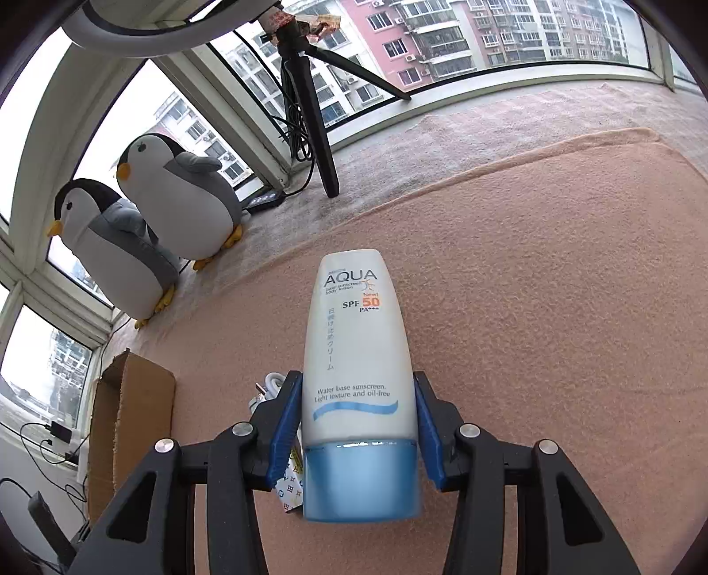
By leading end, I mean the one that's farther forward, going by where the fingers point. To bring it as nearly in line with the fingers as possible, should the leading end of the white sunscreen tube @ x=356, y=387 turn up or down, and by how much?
turn it down by 38°
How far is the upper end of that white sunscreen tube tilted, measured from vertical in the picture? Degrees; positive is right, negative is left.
-1
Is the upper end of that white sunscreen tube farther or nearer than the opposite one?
farther
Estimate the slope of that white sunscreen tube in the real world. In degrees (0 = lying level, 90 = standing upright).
4°
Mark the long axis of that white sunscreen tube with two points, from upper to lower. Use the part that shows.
x=355, y=249 and x=358, y=523
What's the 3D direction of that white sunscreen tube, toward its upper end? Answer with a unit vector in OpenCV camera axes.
(0.00, -0.75, 0.66)
